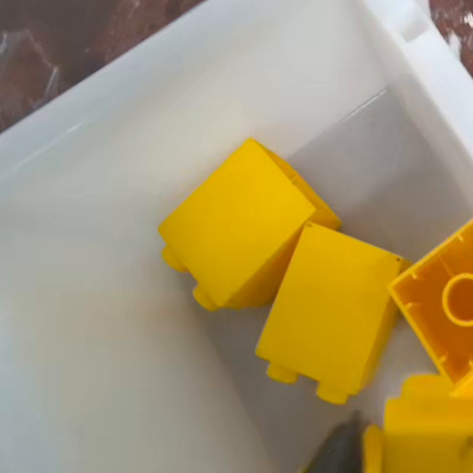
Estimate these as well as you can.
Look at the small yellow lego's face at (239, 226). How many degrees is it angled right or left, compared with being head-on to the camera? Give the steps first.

Normal (right, down, forward): x=-0.42, y=-0.07, z=-0.91
Result: 25 degrees left

